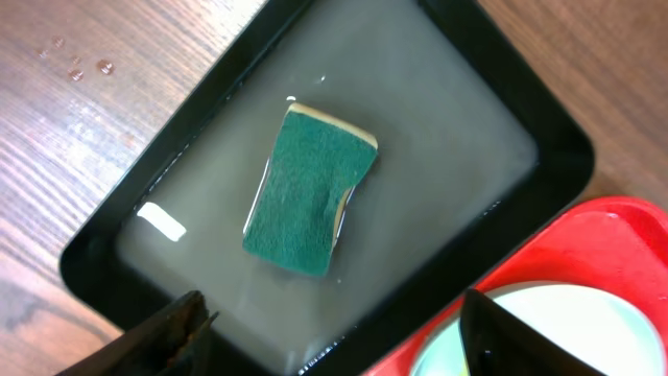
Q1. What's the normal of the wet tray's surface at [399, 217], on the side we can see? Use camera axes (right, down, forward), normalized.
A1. (0.00, 0.26, -0.96)

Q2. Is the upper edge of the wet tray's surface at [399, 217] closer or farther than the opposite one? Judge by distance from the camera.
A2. closer

